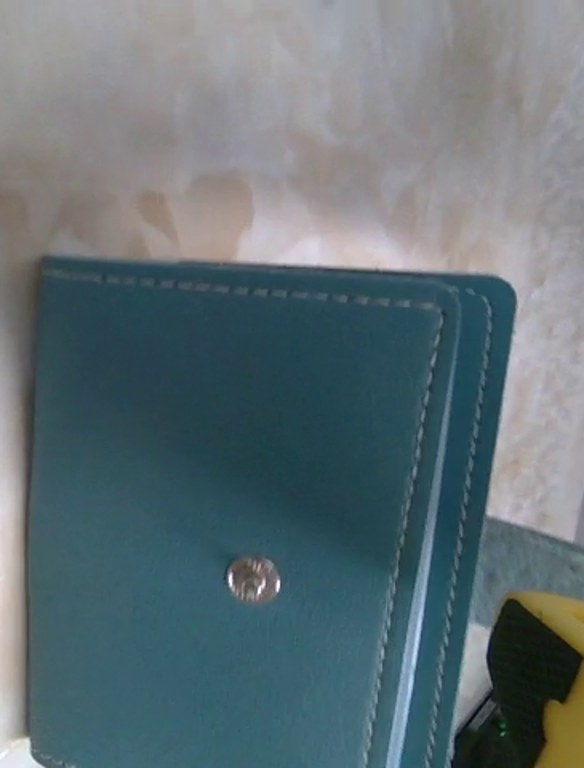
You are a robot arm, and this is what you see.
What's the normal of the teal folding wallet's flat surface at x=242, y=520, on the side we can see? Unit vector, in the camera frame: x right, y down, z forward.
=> [-0.23, 0.16, -0.96]
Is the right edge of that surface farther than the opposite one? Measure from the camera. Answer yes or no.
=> no
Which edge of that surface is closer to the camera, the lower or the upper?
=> upper
